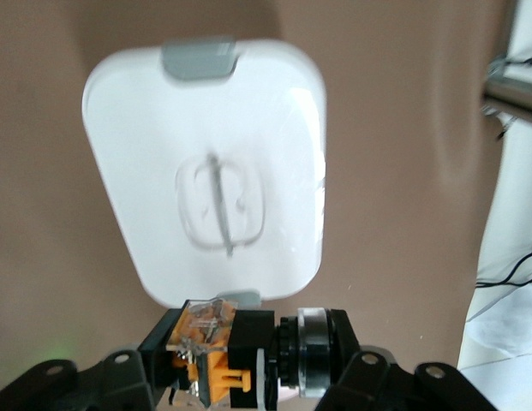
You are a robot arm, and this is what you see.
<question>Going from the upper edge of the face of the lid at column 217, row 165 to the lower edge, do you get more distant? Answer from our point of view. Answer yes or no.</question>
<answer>yes</answer>
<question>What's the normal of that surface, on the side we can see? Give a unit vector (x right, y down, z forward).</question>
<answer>(0.11, 0.52, -0.85)</answer>
